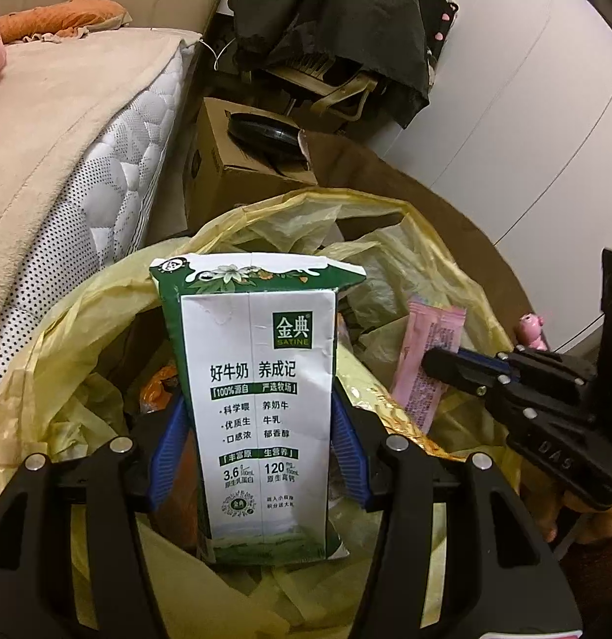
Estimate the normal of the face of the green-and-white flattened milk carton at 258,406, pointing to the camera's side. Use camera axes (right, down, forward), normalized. (0.23, 0.00, -0.97)
